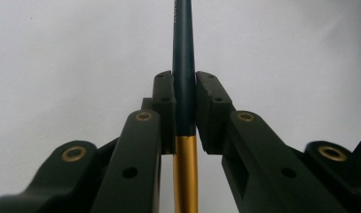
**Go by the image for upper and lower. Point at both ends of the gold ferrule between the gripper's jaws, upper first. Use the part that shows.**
(185, 136) and (186, 212)

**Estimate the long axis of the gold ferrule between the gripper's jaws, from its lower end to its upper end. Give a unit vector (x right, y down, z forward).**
[-0.01, -1.00, -0.02]

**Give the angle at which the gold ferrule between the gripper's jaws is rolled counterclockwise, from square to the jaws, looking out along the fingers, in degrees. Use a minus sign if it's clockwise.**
1

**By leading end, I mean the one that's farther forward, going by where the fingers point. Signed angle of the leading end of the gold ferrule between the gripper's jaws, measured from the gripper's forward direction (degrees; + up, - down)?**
73

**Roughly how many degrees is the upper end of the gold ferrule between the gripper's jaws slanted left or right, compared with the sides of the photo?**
0°

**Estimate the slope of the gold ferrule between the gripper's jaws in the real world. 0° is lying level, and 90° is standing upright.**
13°

